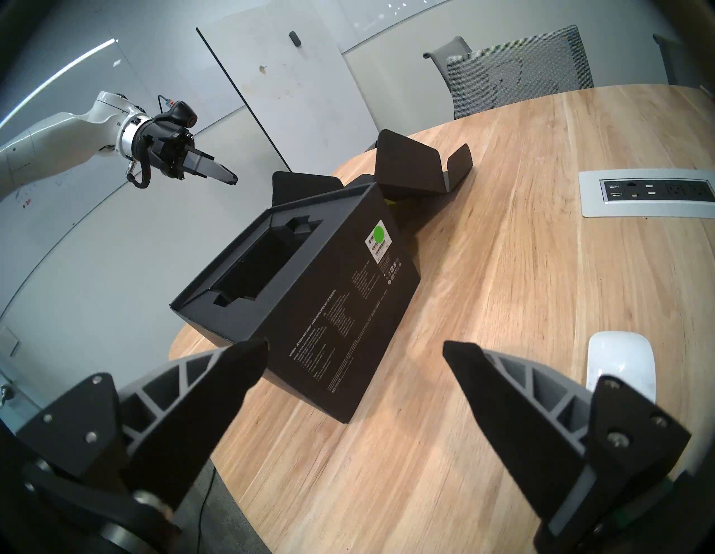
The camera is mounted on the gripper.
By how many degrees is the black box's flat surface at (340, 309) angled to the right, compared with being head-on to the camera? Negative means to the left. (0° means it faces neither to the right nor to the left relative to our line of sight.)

45

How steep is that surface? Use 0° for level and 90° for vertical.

89 degrees

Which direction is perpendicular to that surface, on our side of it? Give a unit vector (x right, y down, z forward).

x=0.74, y=0.03, z=-0.67

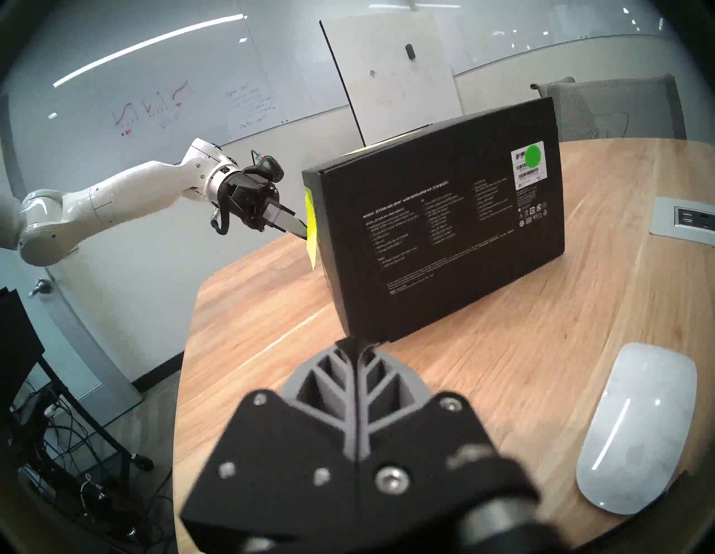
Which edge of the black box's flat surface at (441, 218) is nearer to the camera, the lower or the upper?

the upper edge

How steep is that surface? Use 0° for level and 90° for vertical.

89 degrees

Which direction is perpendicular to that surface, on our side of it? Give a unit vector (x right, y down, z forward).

x=0.27, y=0.35, z=-0.89

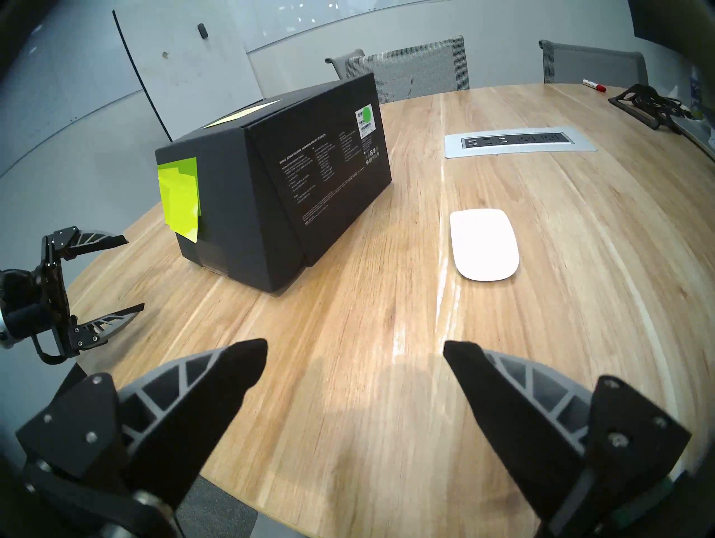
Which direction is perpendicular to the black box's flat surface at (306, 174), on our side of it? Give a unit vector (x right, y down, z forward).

x=0.82, y=0.22, z=-0.53

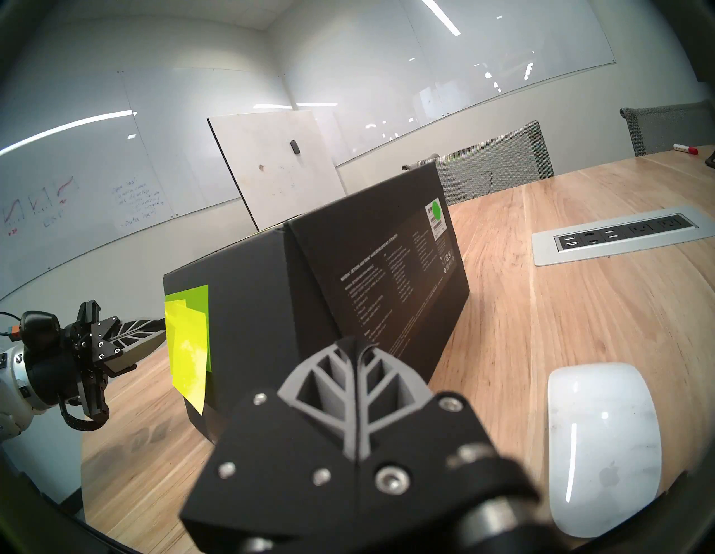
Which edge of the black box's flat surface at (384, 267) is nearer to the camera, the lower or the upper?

the lower edge

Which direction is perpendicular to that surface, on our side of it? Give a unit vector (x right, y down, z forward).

x=0.77, y=-0.11, z=-0.63

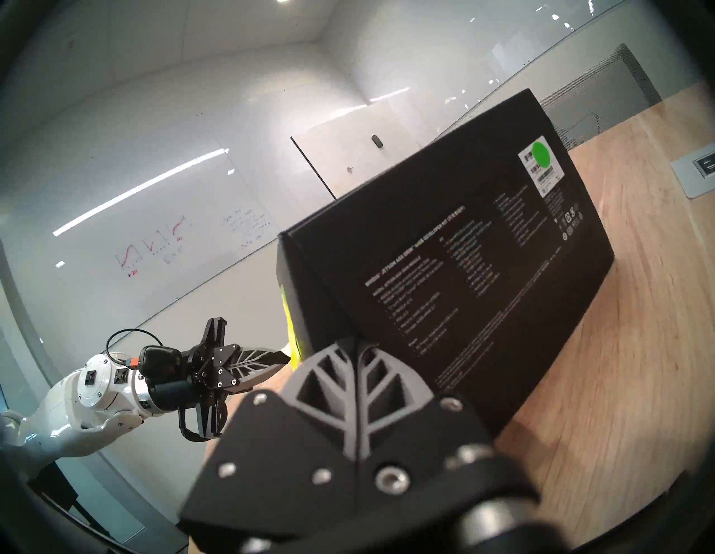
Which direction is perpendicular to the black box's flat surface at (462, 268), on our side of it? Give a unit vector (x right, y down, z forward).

x=0.32, y=-0.03, z=-0.95

